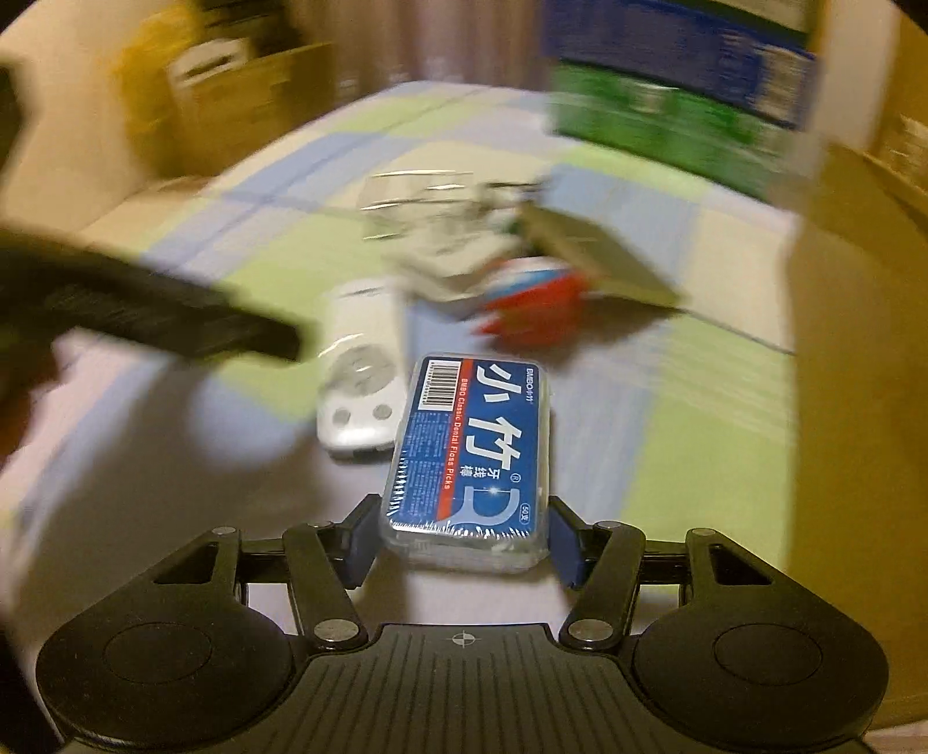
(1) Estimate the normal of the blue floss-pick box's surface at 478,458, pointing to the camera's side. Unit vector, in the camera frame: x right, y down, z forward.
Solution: [-0.02, -0.68, -0.73]
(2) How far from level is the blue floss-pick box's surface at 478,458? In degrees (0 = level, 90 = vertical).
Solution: 3 degrees
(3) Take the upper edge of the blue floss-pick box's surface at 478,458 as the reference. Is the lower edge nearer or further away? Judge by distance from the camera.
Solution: Nearer
